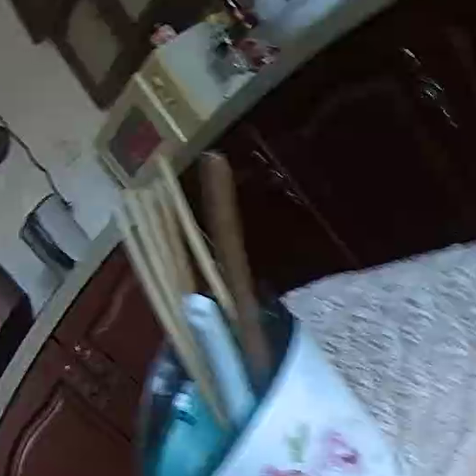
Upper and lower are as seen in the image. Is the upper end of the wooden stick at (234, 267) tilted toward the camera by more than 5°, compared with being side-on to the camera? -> Yes.
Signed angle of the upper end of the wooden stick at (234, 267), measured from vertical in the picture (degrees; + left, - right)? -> 14
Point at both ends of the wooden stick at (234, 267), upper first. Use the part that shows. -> (211, 151) and (268, 382)
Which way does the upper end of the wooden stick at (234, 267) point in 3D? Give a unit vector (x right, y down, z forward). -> (-0.27, -0.93, -0.24)
